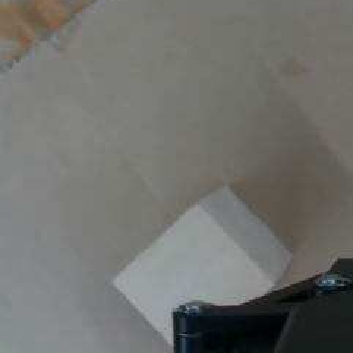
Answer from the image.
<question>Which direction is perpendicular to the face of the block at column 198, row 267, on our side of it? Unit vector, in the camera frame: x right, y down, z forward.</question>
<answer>x=-0.32, y=0.12, z=-0.94</answer>
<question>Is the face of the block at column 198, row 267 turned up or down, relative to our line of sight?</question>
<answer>Down</answer>
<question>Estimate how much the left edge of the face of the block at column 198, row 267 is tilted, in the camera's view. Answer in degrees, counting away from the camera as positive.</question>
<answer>17</answer>
